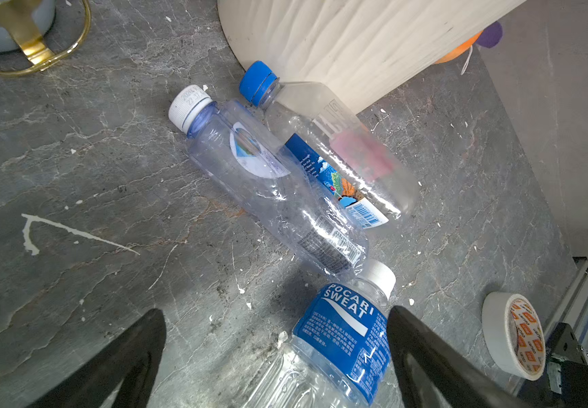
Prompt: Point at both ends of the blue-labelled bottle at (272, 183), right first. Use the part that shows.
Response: (361, 269) and (179, 92)

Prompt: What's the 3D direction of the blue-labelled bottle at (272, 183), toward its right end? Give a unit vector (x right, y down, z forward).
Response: x=0.72, y=0.66, z=0.20

